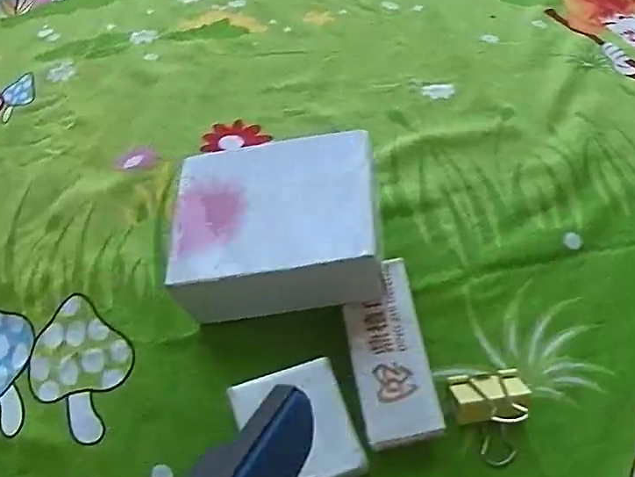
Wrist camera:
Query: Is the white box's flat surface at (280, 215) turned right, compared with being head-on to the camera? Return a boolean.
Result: false
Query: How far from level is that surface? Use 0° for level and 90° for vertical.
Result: 14 degrees
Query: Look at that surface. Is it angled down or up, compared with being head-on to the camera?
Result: up
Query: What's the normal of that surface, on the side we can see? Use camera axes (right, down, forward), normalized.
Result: (-0.25, -0.51, -0.82)
